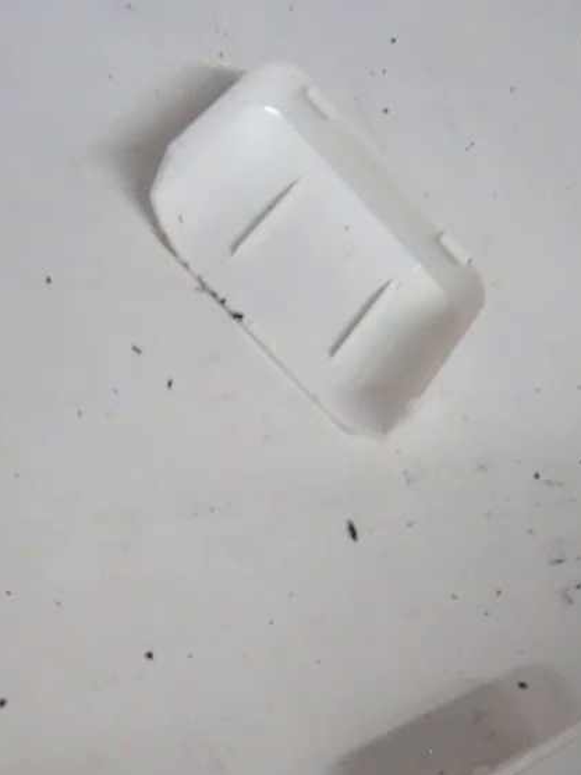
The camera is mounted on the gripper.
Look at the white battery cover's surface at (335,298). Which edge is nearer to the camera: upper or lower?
lower
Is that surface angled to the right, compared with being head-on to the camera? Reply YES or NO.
YES
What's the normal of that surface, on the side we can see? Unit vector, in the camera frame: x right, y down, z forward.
[0.46, -0.45, -0.77]
